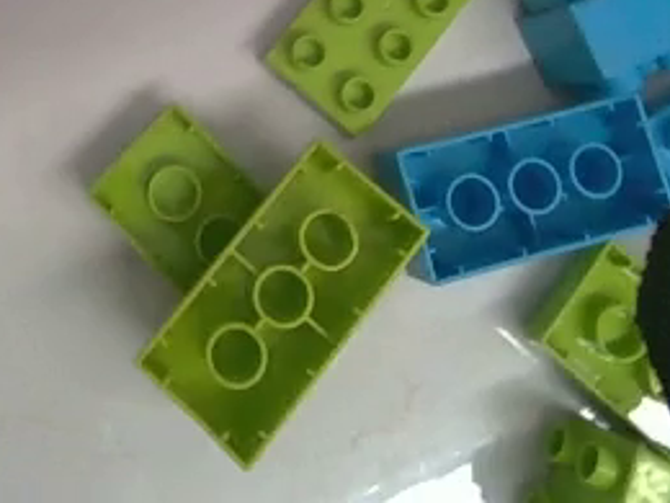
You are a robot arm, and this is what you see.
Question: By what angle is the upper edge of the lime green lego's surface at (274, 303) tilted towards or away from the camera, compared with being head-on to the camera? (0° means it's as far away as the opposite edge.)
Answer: away from the camera by 2 degrees

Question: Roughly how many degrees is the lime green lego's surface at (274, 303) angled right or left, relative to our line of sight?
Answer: 0 degrees

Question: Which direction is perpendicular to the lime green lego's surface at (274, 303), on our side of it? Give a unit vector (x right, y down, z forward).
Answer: [0.06, -0.07, -1.00]

